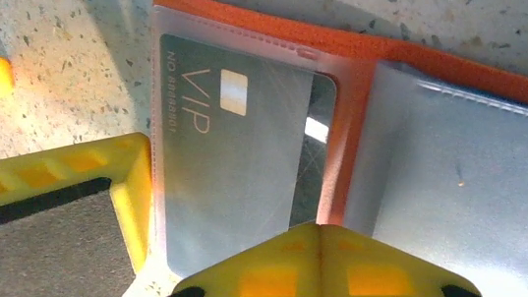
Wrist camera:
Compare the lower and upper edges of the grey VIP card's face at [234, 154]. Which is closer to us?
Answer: The upper edge
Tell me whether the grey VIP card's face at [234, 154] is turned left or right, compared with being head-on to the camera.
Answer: Left
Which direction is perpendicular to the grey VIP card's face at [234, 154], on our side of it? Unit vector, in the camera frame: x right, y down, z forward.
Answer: x=-0.54, y=0.38, z=-0.75
